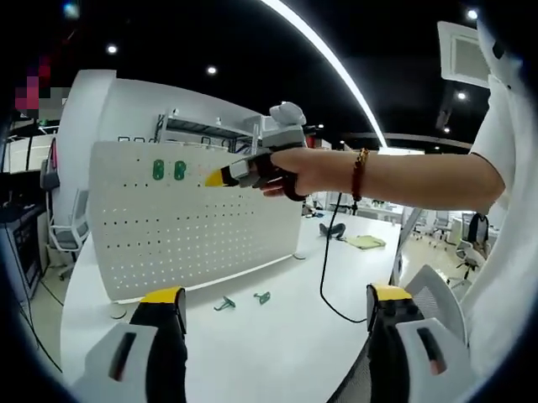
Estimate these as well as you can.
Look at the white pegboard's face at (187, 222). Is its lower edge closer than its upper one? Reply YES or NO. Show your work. Normal (right, down, forward): x=0.71, y=0.14, z=-0.69
Result: NO
